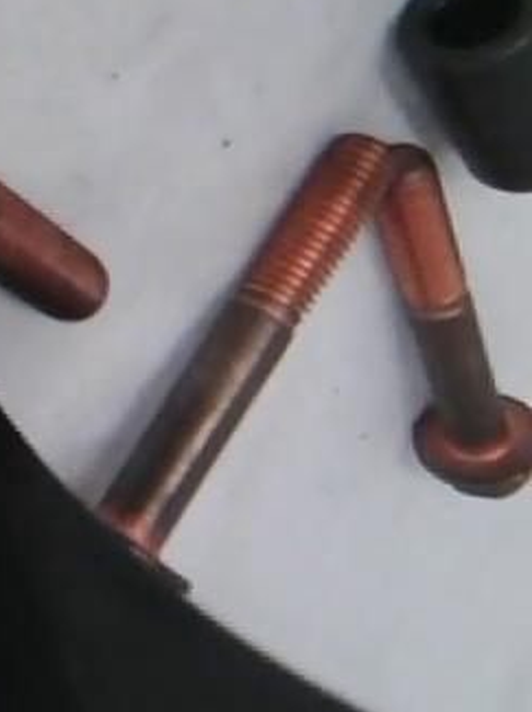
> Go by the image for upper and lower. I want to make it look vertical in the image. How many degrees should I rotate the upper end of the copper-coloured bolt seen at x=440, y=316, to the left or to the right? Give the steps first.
Ends: upper x=399, y=146; lower x=483, y=497
Result: Turn it right by 13°
